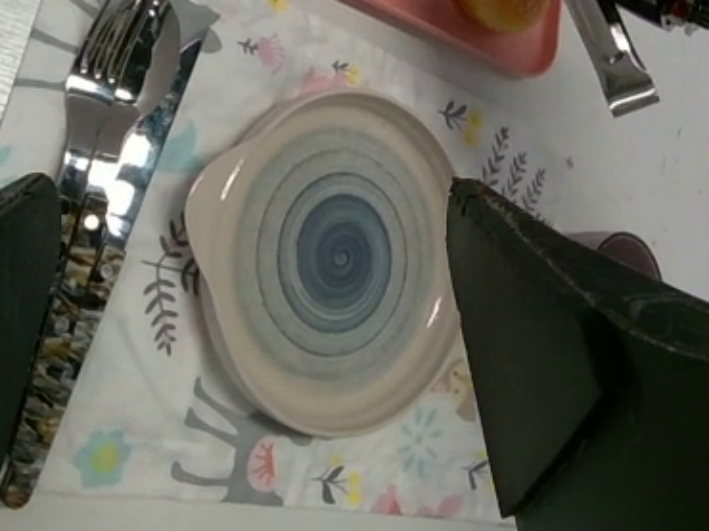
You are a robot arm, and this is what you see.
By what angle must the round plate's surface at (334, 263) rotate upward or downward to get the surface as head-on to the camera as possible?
turn it upward by 5 degrees
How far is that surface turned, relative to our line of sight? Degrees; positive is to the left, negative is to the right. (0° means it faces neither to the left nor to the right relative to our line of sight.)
-40
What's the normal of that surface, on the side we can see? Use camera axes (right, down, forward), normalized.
x=0.65, y=0.07, z=-0.75
